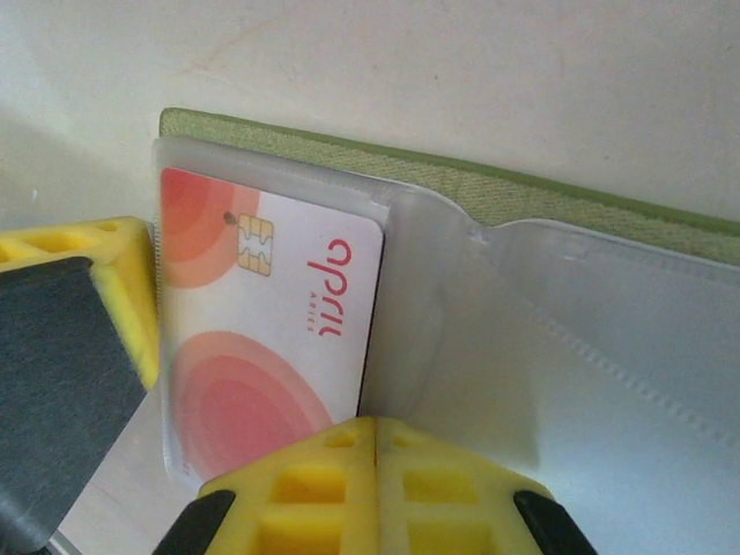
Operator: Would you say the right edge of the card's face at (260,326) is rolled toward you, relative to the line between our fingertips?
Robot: Yes.
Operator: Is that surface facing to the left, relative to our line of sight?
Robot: Yes.
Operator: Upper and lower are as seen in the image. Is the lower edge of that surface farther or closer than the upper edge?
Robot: Farther.
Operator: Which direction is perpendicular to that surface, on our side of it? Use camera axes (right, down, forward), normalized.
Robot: [-0.41, 0.28, -0.87]
